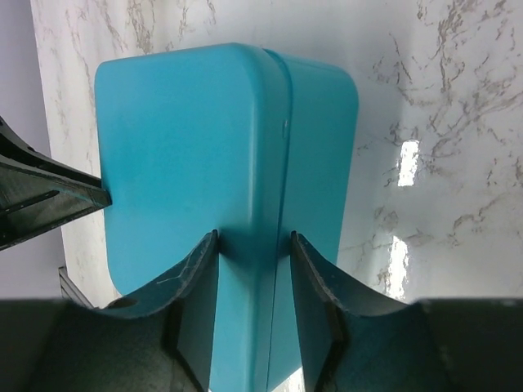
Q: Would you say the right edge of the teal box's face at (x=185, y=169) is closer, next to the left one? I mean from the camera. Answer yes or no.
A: yes
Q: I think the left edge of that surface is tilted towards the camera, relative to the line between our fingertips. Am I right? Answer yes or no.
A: no
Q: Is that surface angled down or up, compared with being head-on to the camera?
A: down
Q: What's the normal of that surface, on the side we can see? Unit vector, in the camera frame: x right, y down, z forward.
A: (-0.71, 0.16, -0.69)
